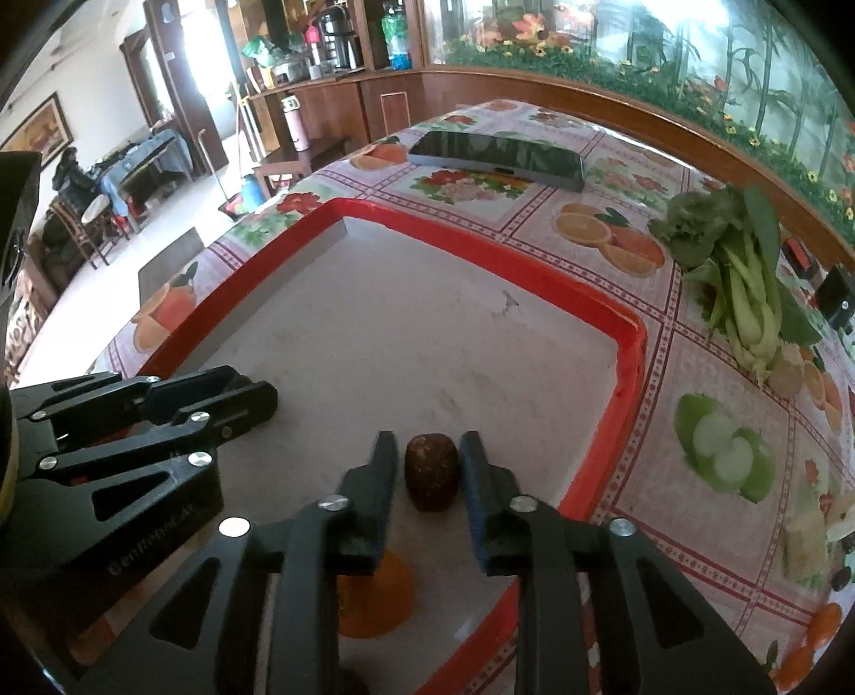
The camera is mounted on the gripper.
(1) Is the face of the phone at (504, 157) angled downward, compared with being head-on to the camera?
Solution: No.
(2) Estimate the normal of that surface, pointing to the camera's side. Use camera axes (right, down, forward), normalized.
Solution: [-0.07, -0.53, -0.84]
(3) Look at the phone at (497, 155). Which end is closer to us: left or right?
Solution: The right end.
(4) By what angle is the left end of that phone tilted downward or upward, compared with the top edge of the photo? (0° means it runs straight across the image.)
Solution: 9 deg upward.
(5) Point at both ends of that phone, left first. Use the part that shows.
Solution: (408, 146) and (585, 174)
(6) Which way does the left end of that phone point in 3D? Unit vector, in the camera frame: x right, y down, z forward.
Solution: [-0.94, -0.25, 0.24]
